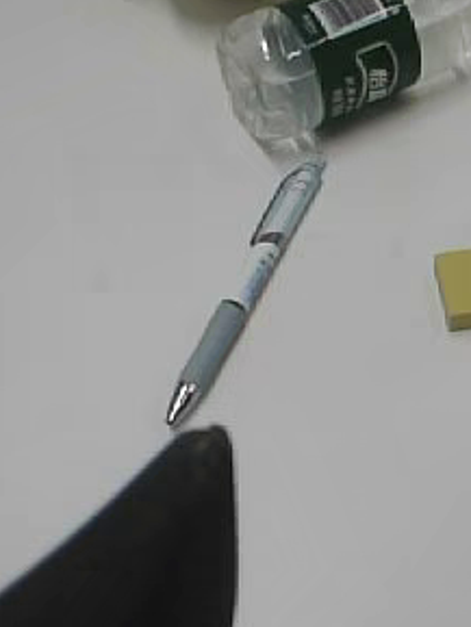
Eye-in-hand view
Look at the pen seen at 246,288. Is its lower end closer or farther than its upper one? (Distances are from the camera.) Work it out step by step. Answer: Ends: lower 172,427; upper 316,155
Axis, upper to lower (right, down, forward): x=-0.38, y=0.75, z=-0.55
Result: Closer
